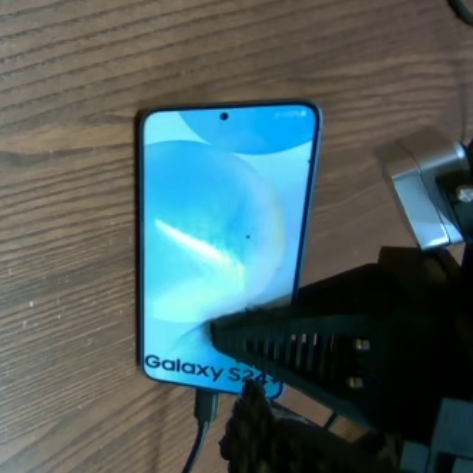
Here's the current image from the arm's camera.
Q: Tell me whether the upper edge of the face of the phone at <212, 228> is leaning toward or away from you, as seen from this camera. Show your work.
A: Normal (right, down, forward): x=0.11, y=0.35, z=-0.93
Result: toward
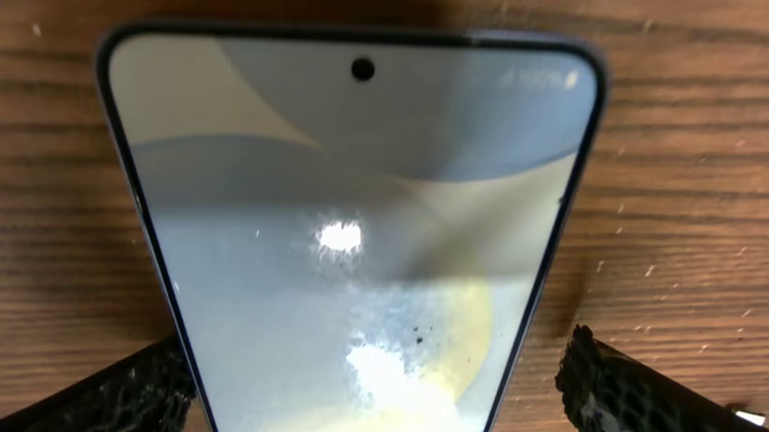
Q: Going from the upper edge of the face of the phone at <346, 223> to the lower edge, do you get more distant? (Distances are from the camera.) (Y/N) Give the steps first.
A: Normal (right, down, forward): x=0.05, y=0.49, z=-0.87
Result: Y
